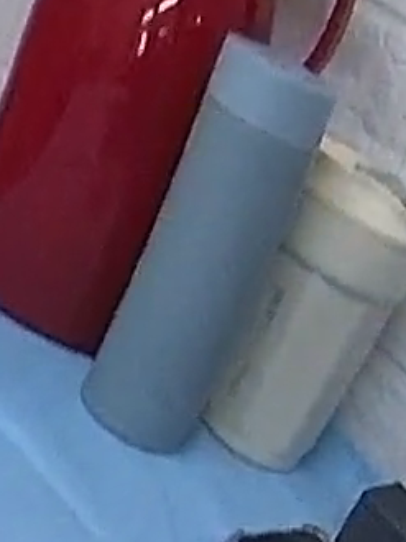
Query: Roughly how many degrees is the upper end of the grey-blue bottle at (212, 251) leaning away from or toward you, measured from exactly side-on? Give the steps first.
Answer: Ends: upper (287, 57); lower (123, 440)
Axis, lower to upper (right, down, forward): [0.43, -0.86, -0.28]
Result: toward by 16 degrees
